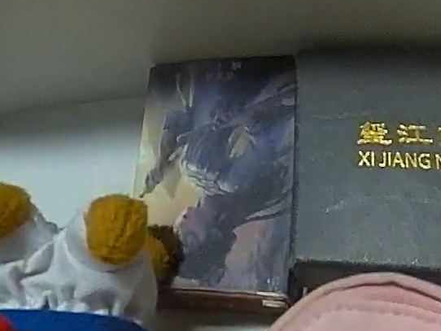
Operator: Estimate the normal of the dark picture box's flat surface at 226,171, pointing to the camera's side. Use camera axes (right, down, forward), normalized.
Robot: [-0.31, -0.43, -0.85]
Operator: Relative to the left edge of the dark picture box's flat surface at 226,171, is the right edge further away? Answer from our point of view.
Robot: nope
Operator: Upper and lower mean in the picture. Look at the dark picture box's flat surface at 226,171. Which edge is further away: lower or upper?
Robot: the upper edge
